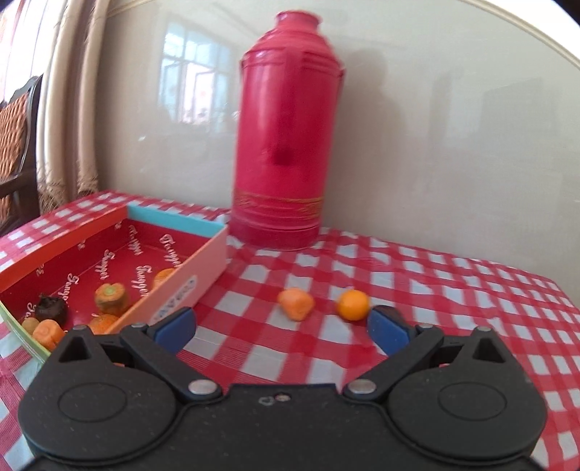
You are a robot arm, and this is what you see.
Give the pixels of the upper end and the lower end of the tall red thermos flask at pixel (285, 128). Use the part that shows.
(295, 10) and (276, 249)

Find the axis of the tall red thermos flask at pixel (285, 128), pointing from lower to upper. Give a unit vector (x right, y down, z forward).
(0.09, -0.90, -0.44)

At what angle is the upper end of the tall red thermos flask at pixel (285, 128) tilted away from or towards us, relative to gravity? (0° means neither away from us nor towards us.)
2° towards

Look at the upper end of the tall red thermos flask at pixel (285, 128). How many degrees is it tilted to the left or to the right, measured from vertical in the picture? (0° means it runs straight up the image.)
5° right

